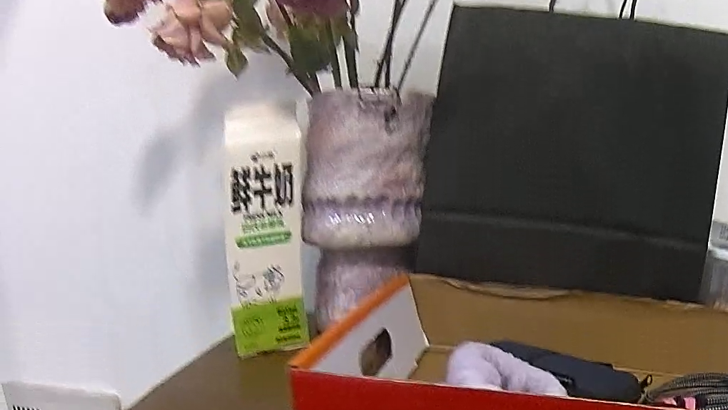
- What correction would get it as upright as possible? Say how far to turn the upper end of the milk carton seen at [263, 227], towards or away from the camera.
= turn it towards the camera by 1 deg
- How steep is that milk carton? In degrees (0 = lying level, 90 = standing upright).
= 89 deg
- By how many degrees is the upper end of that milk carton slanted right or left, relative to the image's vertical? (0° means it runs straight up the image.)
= left by 1 deg
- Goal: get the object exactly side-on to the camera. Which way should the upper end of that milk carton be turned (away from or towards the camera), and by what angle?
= turn it away from the camera by 5 deg
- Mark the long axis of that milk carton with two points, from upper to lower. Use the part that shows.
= [266, 103] and [271, 352]
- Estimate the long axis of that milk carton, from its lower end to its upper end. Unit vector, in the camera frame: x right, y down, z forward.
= (-0.01, -1.00, -0.06)
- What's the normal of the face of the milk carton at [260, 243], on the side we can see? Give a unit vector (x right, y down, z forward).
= (0.25, 0.07, -0.97)
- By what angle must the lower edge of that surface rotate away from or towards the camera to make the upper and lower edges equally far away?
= turn it towards the camera by 7 deg
